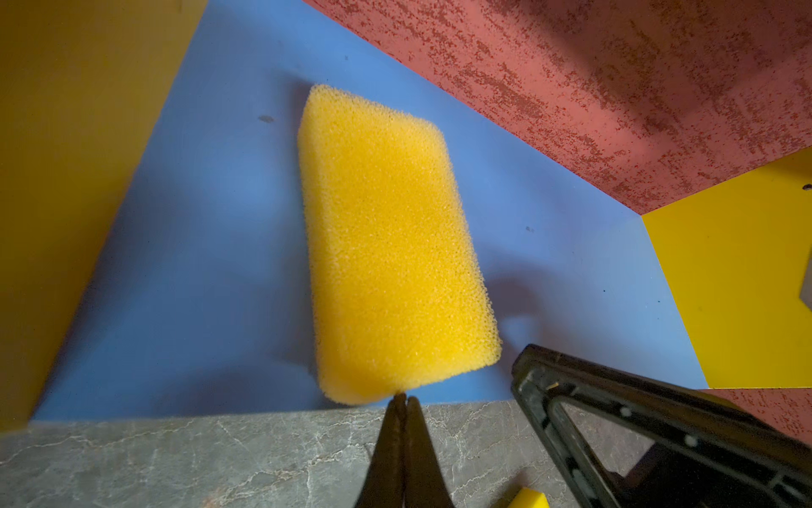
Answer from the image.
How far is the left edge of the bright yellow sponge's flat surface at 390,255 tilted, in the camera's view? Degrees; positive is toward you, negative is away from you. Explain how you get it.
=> Normal (right, down, forward): x=0.47, y=-0.37, z=-0.80
Result: 27
